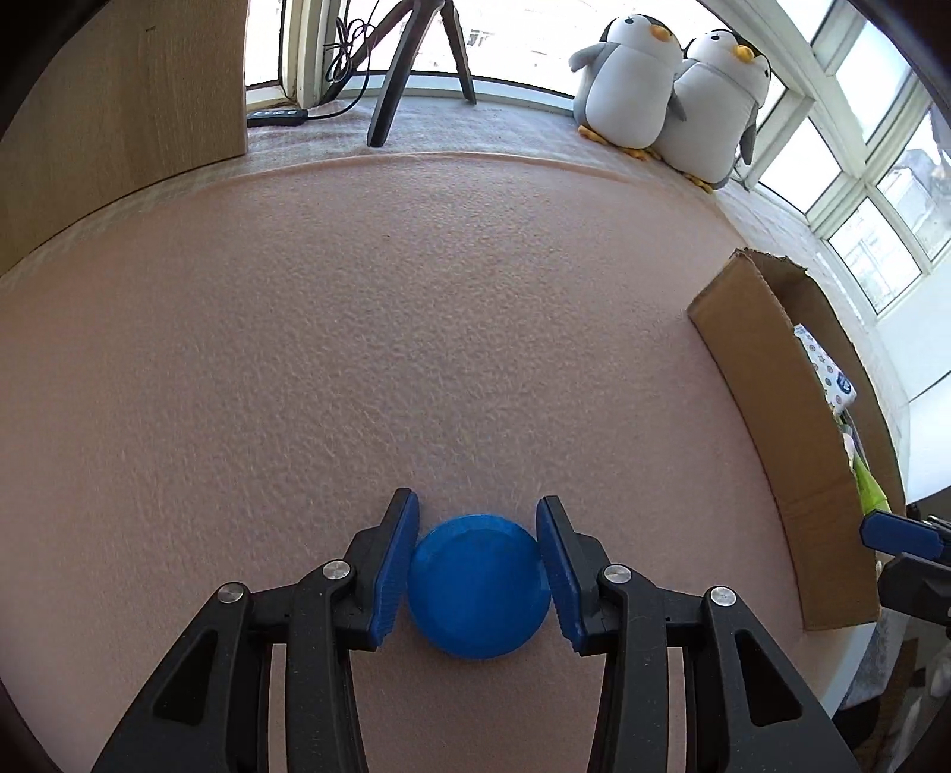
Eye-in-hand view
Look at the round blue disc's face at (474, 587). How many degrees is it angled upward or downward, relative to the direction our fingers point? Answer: Up by 35 deg.
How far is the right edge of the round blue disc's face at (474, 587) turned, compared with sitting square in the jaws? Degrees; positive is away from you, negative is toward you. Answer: 8
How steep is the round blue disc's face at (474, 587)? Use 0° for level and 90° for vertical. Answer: 8 deg.
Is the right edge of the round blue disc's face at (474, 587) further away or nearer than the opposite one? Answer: Further away.
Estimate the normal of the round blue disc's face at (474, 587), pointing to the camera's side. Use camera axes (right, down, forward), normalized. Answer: x=0.15, y=-0.38, z=-0.91
